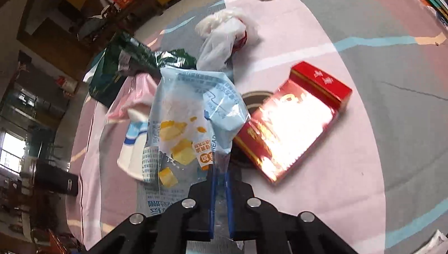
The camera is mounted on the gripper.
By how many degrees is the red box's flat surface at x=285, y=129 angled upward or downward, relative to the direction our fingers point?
Upward by 38°.
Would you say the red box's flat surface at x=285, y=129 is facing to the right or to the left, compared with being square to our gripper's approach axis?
To the left.
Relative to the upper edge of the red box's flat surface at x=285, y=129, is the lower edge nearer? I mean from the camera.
Yes.
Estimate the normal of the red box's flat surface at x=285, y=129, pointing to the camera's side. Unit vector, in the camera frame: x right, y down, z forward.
[-0.40, -0.35, -0.84]
